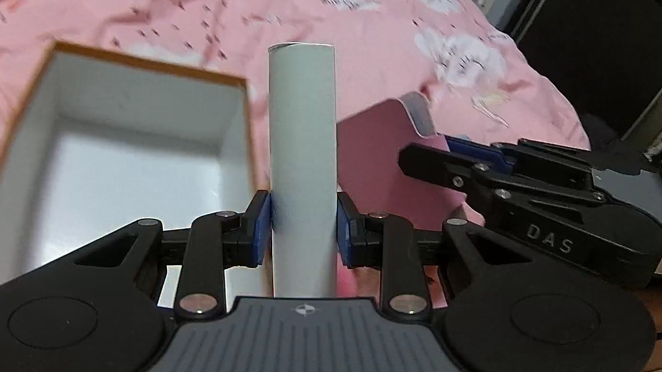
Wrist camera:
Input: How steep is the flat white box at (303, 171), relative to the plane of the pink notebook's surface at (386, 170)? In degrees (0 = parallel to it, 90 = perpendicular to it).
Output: 8 deg
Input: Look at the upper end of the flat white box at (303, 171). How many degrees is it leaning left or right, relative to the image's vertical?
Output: 2 deg left
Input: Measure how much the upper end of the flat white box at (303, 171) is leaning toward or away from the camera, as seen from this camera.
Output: 6 deg toward the camera
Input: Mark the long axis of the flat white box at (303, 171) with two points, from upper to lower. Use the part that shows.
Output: (299, 42) and (308, 298)
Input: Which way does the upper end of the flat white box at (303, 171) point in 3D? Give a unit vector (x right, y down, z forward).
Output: x=-0.03, y=-0.99, z=-0.13
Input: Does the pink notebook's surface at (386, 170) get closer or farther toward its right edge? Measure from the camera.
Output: closer
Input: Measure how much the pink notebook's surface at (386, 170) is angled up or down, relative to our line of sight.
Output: 15 deg down
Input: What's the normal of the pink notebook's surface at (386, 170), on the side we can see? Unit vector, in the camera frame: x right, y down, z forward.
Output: x=-0.58, y=0.25, z=-0.77
